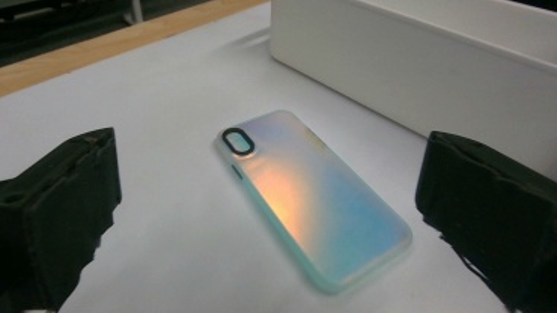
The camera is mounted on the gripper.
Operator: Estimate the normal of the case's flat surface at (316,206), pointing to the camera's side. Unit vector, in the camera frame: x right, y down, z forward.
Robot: [0.12, -0.68, -0.72]
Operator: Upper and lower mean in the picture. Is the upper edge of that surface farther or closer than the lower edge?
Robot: farther
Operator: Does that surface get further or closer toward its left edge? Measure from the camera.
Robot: closer
